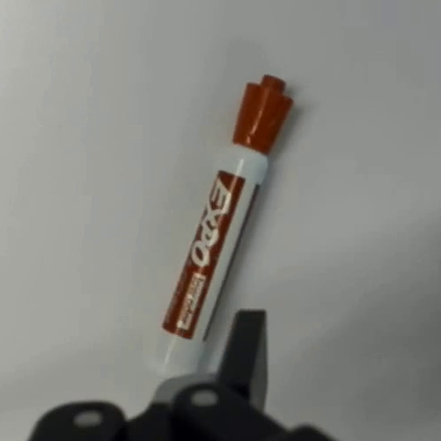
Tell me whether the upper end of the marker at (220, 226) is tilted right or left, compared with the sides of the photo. Right
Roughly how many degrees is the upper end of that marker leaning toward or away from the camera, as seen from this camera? Away by 2°
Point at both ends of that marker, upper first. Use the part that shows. (274, 76) and (167, 376)
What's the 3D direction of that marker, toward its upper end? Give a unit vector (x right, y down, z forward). (0.34, -0.94, 0.04)
